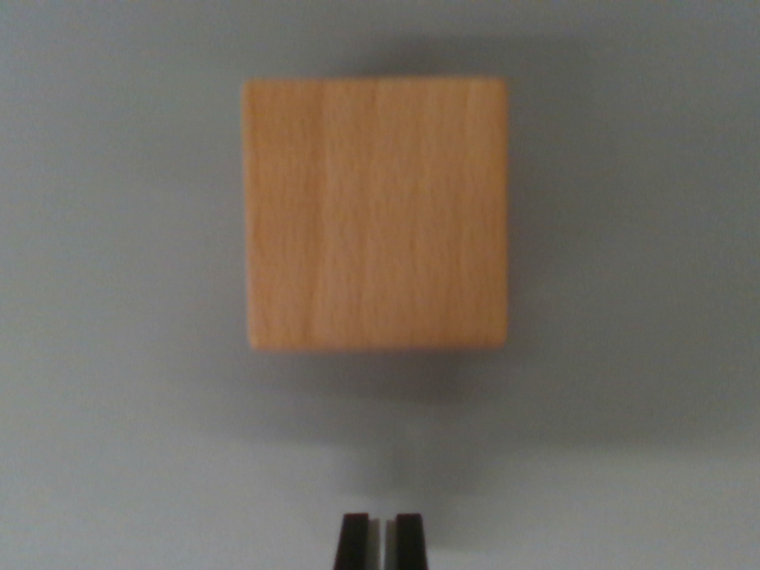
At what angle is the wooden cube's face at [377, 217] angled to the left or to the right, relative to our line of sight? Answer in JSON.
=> {"direction": "none", "degrees": 0}
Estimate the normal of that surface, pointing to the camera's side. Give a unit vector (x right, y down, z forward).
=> x=0.01, y=0.05, z=-1.00
